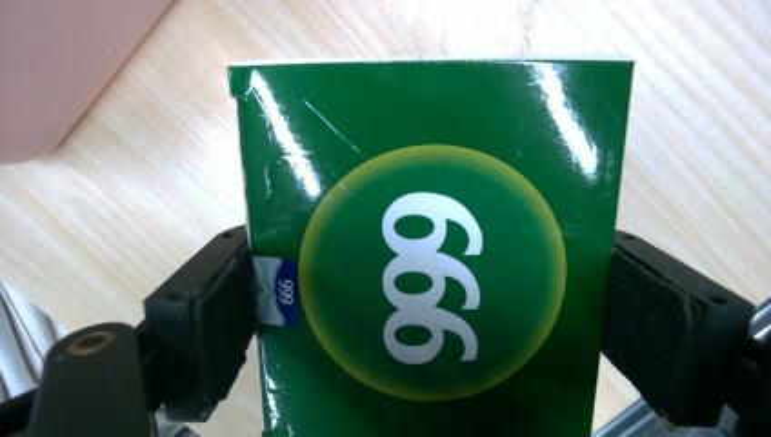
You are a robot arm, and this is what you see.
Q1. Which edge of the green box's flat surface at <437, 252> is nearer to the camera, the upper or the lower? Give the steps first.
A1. Normal (right, down, forward): x=-0.05, y=0.21, z=-0.98
Result: Upper

